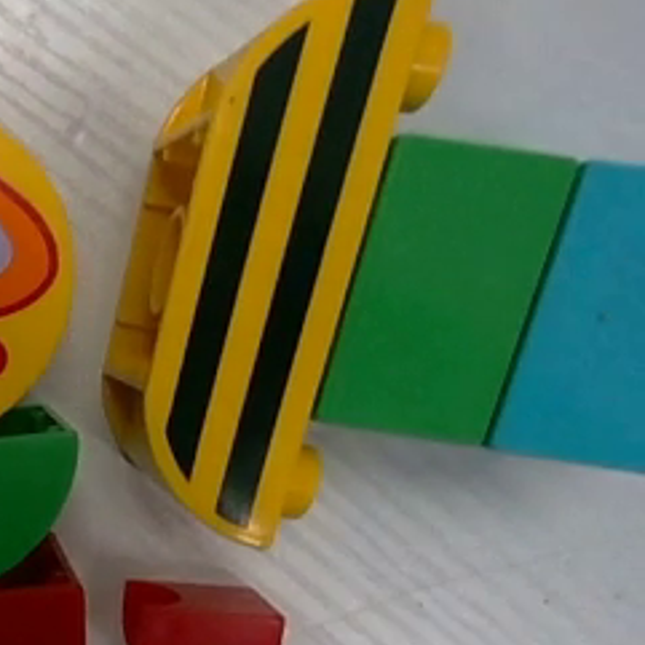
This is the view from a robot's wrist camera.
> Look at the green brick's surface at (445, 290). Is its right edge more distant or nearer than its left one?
more distant
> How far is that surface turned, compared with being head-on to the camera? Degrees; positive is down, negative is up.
1
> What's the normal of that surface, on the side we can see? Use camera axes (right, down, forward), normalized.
[0.33, 0.04, -0.94]
